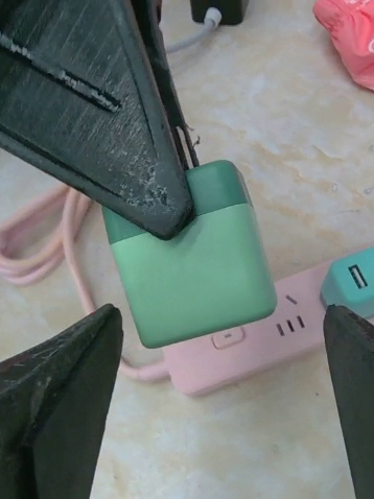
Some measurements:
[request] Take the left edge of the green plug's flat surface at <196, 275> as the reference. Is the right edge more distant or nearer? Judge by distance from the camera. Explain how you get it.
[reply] Normal (right, down, forward): x=-0.21, y=0.04, z=-0.98
Result: nearer
